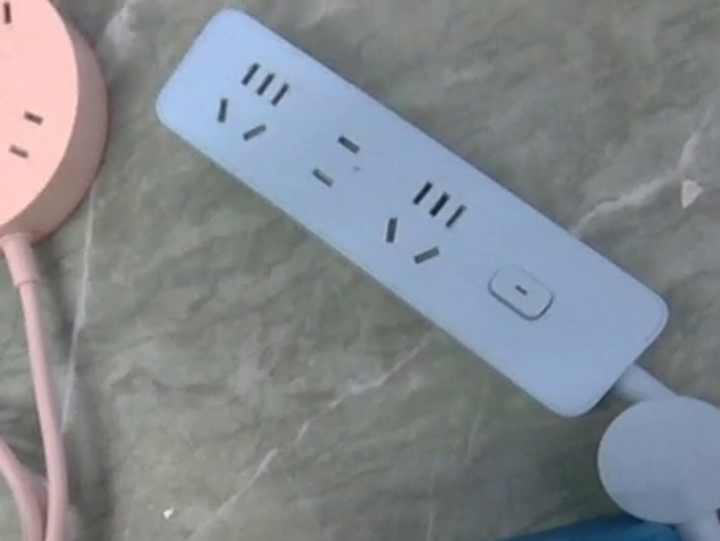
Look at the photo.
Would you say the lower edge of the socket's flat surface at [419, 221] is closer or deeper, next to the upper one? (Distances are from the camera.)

Closer

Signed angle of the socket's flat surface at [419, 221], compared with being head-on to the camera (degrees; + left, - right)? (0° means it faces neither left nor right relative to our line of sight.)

1

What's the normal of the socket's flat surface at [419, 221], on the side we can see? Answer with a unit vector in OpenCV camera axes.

x=-0.07, y=-0.18, z=-0.98

